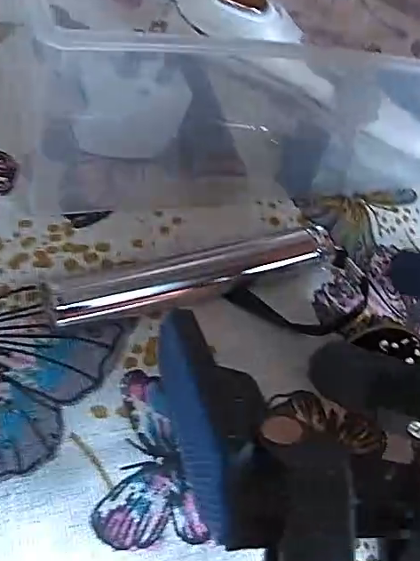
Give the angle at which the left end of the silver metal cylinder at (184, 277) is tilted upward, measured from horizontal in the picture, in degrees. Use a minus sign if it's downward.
-15
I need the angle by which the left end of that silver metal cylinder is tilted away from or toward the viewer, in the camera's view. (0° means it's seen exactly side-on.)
31 degrees toward the viewer
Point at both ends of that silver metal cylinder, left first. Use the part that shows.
(45, 311) and (321, 238)
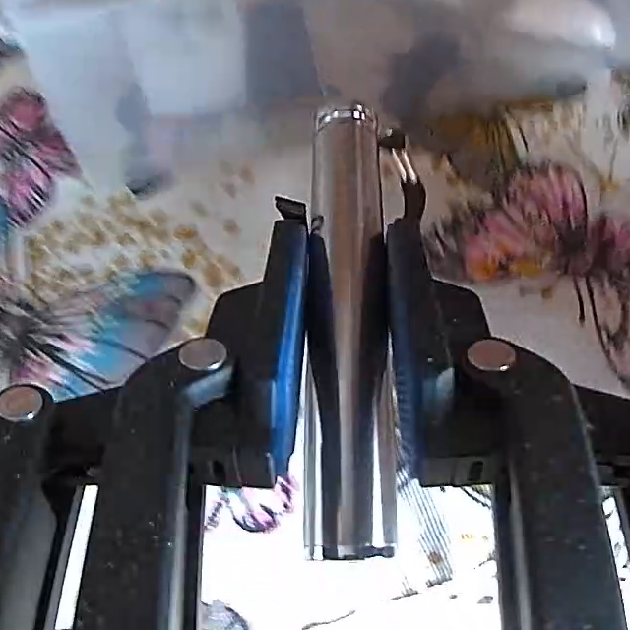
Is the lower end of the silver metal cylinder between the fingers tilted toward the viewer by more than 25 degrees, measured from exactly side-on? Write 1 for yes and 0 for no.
1
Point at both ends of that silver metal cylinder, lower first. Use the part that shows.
(350, 559) and (346, 104)
